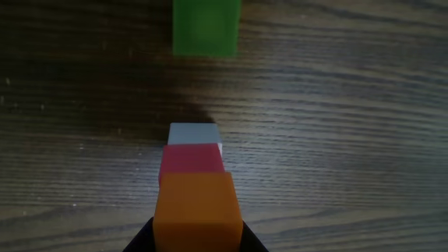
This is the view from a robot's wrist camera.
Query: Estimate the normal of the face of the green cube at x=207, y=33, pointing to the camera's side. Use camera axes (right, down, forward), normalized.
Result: [0.18, 0.34, -0.93]
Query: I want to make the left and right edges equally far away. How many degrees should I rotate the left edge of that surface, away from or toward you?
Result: Turn it 7 degrees away from me
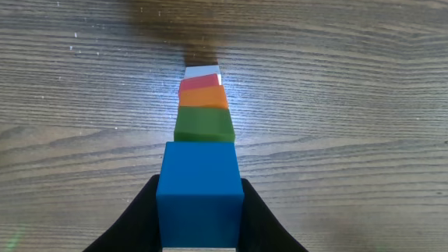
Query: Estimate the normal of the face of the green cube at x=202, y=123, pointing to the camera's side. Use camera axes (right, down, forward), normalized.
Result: [0.06, -0.83, -0.56]
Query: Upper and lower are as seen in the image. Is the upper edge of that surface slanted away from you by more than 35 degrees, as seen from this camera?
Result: Yes
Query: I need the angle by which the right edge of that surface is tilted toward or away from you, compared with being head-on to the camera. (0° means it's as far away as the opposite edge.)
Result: 2 degrees away from me
